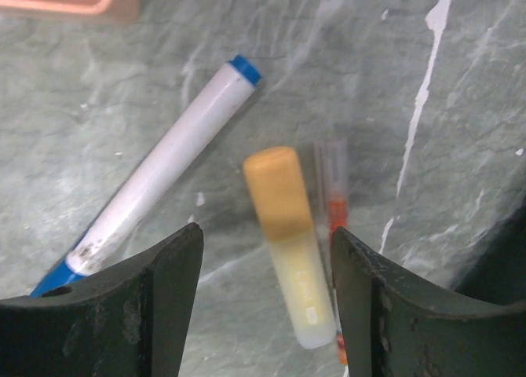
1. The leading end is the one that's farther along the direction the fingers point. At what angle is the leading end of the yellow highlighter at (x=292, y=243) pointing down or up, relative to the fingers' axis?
66 deg up
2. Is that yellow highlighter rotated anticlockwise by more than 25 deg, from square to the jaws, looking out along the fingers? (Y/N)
N
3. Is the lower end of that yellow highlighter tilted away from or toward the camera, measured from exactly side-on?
away
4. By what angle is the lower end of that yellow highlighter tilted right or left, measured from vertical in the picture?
15 deg right
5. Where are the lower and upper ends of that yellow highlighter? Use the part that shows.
(x=320, y=346) and (x=265, y=149)
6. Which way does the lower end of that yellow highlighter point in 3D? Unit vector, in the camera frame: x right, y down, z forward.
x=0.26, y=0.87, z=0.42
